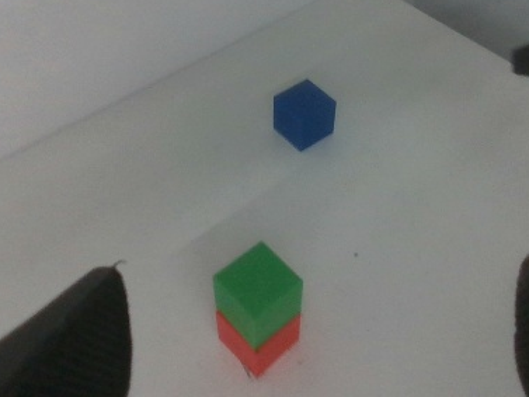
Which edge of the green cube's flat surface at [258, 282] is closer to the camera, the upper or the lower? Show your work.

Normal (right, down, forward): (0.03, -0.58, -0.81)
Result: Lower

